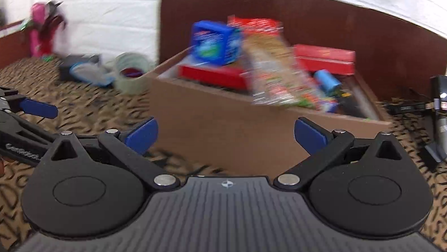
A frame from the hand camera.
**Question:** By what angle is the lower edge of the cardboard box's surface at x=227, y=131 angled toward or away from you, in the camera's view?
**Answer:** 38 degrees away from me

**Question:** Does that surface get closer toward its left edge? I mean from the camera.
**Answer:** nope

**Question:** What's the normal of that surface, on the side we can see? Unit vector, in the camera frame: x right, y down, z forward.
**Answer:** [-0.28, 0.57, -0.77]

